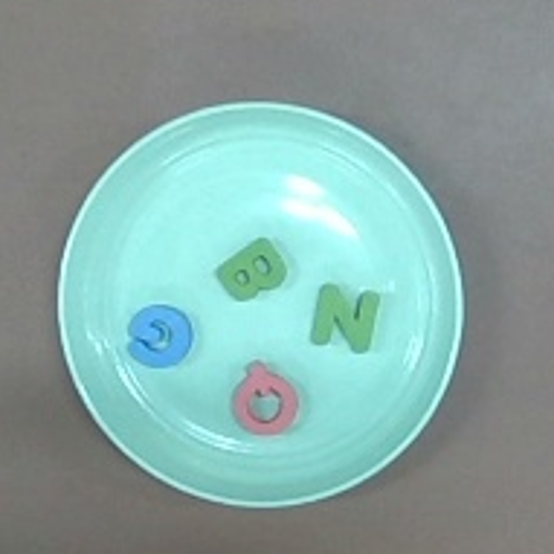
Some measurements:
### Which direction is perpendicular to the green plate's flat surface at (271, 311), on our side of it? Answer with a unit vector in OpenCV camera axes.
(-0.09, 0.04, -0.99)

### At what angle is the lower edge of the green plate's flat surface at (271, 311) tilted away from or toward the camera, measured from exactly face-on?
Away by 4 deg

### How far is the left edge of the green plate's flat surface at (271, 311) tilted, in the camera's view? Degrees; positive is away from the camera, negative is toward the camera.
6

